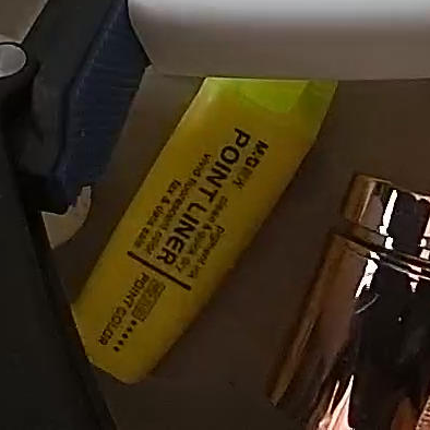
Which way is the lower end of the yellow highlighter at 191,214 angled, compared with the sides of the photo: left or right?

Left

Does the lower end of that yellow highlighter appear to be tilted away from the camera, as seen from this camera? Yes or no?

Yes

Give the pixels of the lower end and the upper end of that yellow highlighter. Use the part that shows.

89,361 and 290,59

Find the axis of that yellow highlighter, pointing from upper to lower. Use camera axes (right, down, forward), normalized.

(-0.52, 0.83, 0.20)

